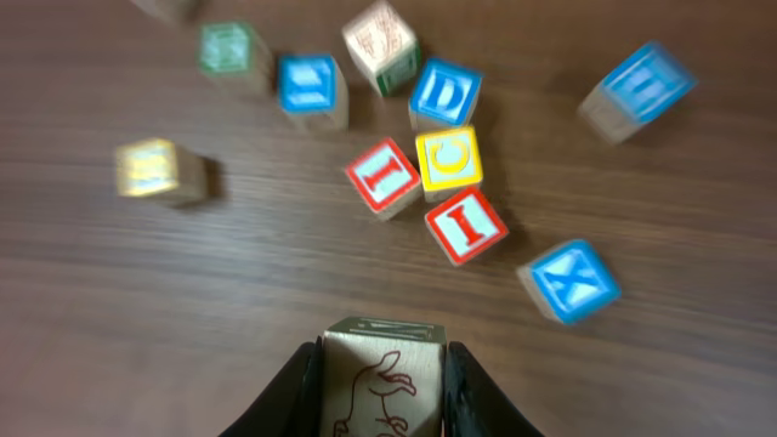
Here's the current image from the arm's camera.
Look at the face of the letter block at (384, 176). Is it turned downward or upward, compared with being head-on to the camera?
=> Upward
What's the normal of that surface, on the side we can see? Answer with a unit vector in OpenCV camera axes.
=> (-0.14, -0.14, -0.98)
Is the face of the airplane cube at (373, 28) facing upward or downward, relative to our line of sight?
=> Upward
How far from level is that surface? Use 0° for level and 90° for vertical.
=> 1 degree
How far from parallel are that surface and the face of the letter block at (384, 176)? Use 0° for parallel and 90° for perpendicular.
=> 1 degree
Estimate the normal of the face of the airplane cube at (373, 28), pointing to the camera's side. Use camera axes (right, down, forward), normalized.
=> (-0.13, -0.13, -0.98)
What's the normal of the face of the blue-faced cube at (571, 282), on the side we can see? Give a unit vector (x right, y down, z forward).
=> (-0.14, -0.13, -0.98)
